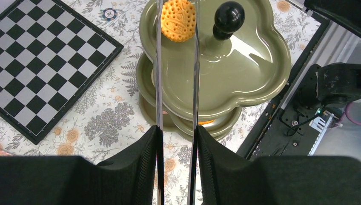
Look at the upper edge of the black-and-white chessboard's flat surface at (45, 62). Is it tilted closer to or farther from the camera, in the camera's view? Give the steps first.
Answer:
Normal (right, down, forward): x=0.04, y=-0.22, z=-0.98
Result: Farther.
